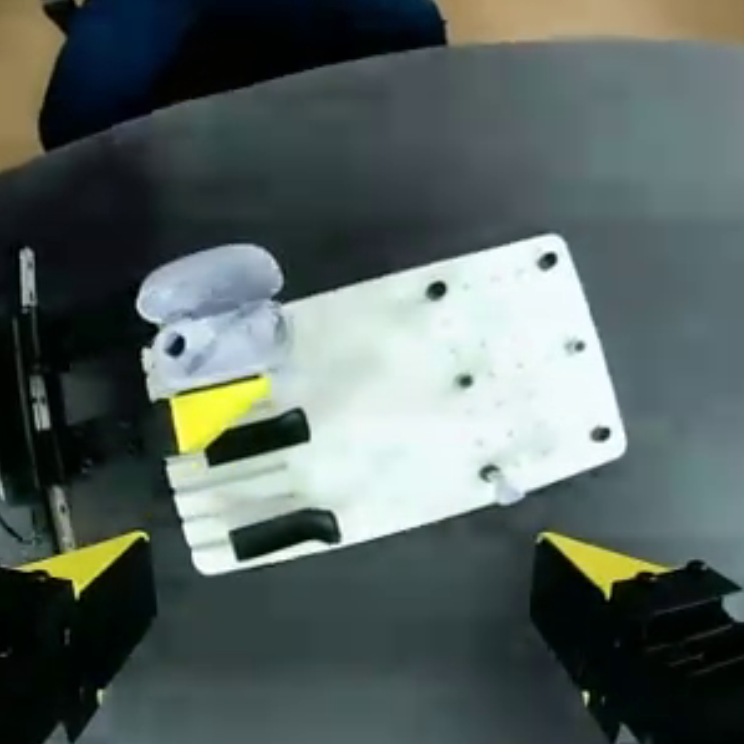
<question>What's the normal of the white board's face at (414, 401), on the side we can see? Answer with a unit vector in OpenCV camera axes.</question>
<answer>[0.01, -0.10, -1.00]</answer>
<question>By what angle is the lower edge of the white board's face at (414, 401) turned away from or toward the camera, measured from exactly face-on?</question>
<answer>Toward by 2 deg.</answer>
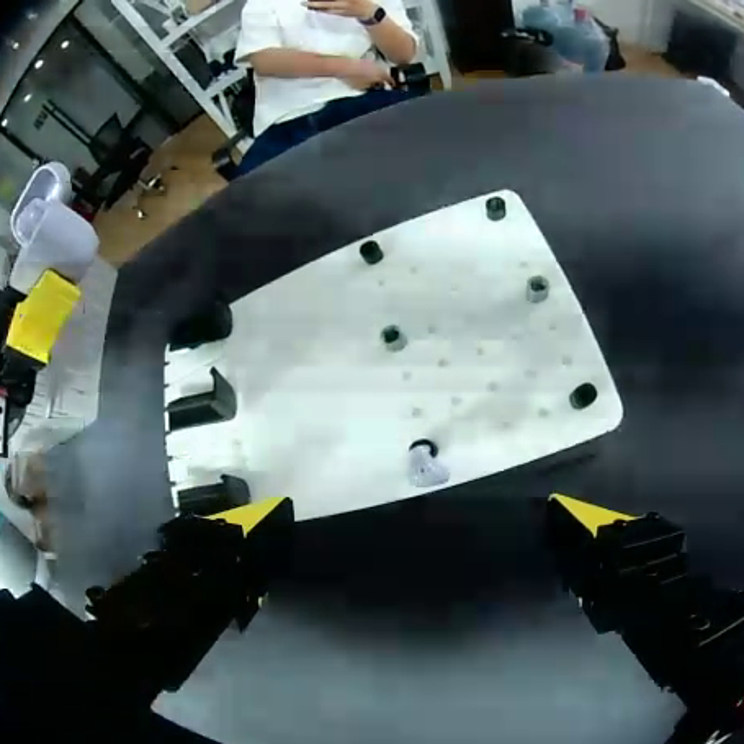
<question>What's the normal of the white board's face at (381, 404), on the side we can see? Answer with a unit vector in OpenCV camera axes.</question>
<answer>[-0.36, -0.26, -0.89]</answer>
